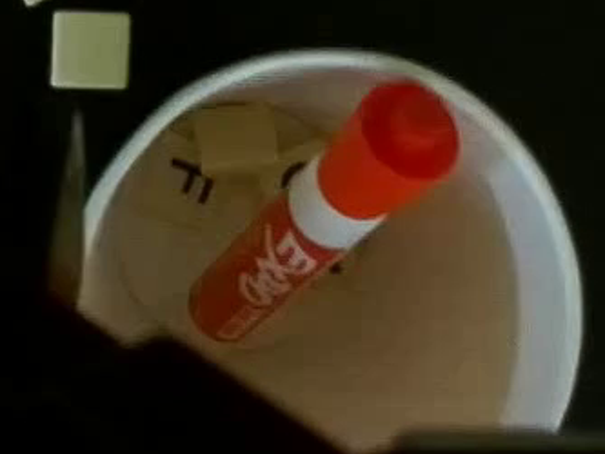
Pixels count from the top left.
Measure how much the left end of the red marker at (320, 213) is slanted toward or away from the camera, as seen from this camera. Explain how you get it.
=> Ends: left (197, 326); right (442, 101)
Axis, right to left (right, down, forward): x=-0.39, y=0.36, z=0.85
Result: away by 58 degrees
